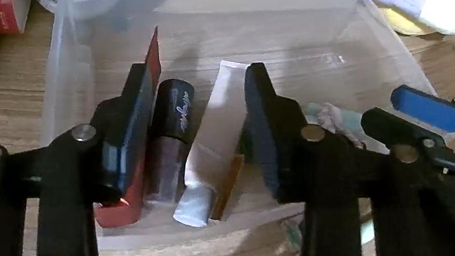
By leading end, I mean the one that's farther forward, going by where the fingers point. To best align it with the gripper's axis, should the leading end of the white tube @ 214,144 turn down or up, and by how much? Turn it down by 13 degrees.
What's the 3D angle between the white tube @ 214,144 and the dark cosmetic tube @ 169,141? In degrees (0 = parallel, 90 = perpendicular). 21 degrees.
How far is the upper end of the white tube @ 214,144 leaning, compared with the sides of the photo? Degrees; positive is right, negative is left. 17
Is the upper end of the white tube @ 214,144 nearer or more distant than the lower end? More distant.
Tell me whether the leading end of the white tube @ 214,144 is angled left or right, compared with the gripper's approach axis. Right.
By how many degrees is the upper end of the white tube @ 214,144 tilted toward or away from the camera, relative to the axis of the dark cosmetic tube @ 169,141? Away from the camera by 19 degrees.
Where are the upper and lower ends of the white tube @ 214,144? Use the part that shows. 237,62 and 188,225
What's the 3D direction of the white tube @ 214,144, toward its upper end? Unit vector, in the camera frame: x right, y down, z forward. [0.19, -0.77, 0.61]
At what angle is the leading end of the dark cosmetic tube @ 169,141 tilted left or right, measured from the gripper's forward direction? Right by 7 degrees.
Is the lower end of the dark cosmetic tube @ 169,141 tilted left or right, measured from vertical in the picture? Left.
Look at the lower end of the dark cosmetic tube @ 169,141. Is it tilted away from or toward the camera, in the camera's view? Toward the camera.
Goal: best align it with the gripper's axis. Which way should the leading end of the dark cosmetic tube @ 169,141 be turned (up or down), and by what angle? Turn it down by 32 degrees.
